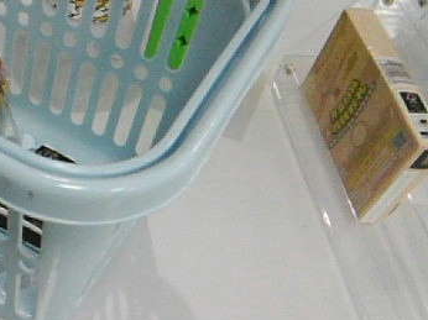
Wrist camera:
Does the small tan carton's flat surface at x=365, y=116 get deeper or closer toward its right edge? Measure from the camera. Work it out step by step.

Normal (right, down, forward): [-0.92, -0.06, -0.39]
Result: Closer

